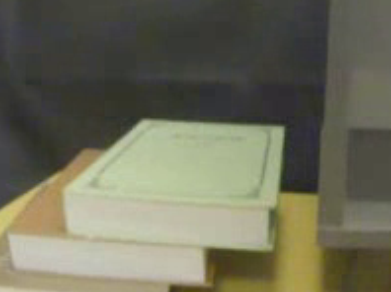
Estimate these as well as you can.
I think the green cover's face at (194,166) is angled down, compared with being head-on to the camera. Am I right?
Nope.
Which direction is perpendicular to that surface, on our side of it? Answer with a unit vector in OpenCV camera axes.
(0.00, -0.96, -0.29)
